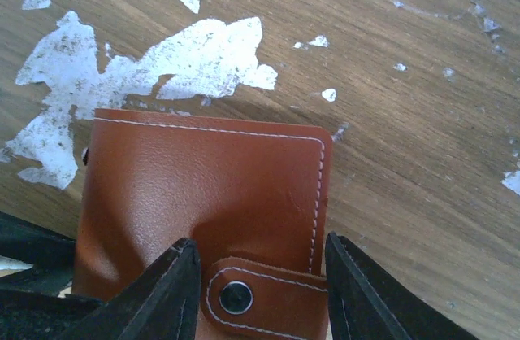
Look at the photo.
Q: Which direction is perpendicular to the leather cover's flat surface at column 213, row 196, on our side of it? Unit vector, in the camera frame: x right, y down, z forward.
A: (-0.02, 0.07, -1.00)
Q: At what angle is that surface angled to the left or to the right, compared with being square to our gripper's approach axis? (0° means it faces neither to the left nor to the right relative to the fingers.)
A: 1° left
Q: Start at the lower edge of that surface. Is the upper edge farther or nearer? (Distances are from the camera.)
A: nearer
